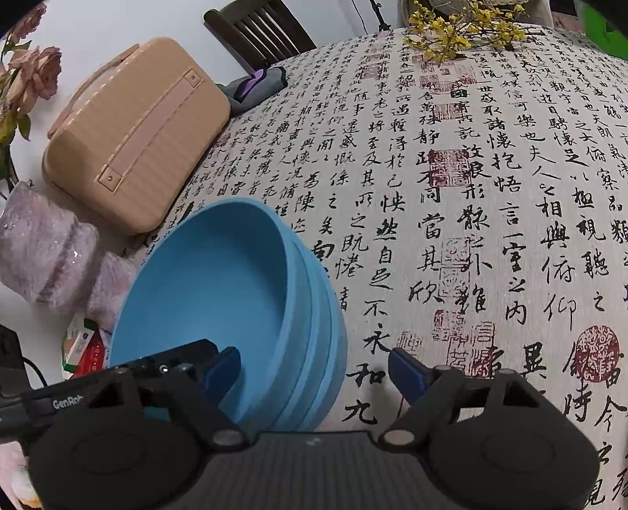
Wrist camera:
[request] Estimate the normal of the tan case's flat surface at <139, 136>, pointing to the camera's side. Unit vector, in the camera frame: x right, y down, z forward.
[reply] [0.84, 0.07, -0.54]
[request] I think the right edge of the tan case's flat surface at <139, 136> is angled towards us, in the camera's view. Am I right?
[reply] No
